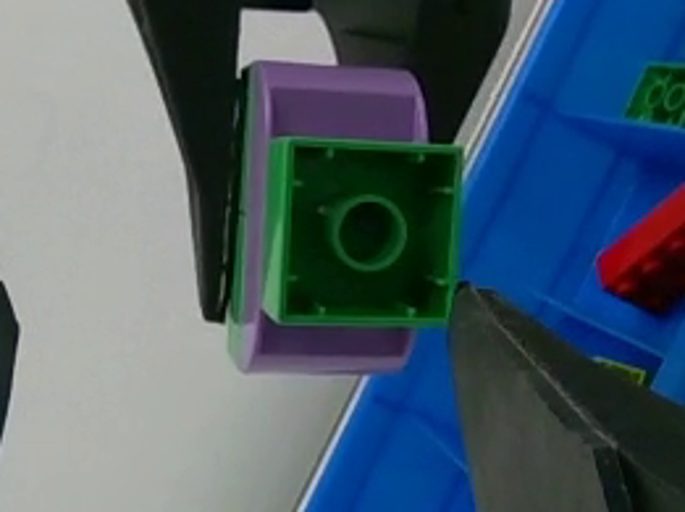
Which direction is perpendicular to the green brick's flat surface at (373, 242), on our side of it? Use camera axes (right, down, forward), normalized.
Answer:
(0.24, 0.15, -0.96)
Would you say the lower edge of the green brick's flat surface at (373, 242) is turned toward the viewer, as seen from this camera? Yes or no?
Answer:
No
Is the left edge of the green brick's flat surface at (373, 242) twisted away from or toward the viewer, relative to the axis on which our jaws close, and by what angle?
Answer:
10° toward
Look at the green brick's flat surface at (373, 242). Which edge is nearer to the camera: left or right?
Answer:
Left
